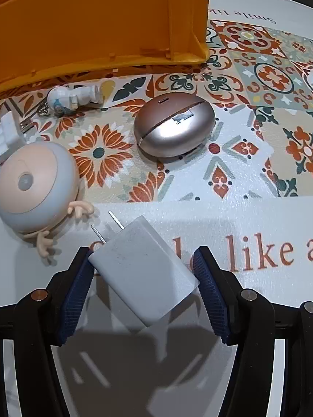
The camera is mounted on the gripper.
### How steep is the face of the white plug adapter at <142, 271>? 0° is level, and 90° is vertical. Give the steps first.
Normal (right, down, forward): [0.01, -0.27, -0.96]
Up: [-0.04, -0.31, -0.95]
Result: 4 degrees

